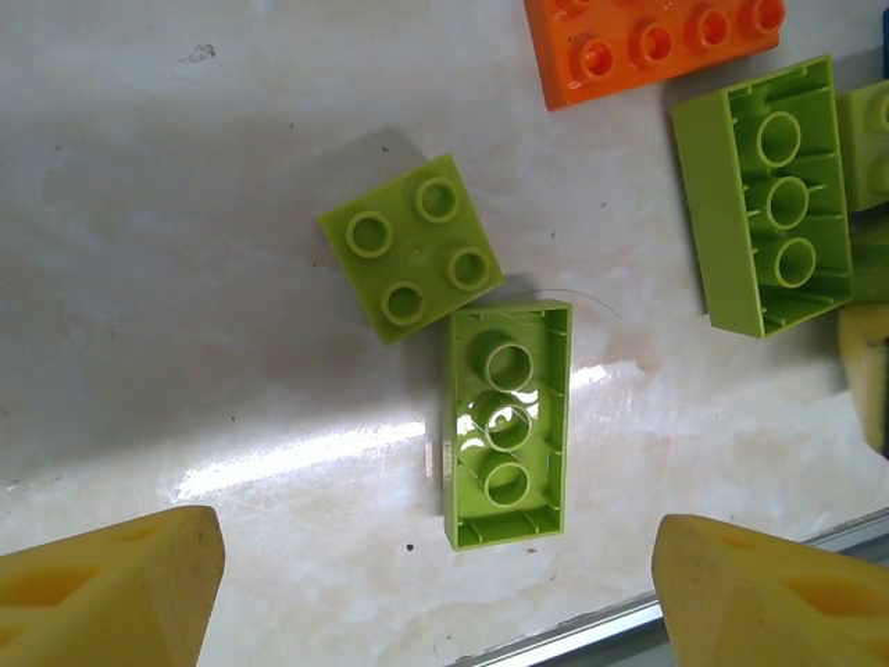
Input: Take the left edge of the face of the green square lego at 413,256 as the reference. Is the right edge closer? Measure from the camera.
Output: No.
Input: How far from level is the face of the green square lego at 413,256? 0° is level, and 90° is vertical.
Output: 3°.
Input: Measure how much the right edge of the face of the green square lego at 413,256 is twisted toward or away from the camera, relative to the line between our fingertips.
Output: 13° away from the camera.
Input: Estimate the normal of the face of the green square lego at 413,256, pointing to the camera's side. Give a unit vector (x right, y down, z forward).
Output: x=0.24, y=0.15, z=-0.96
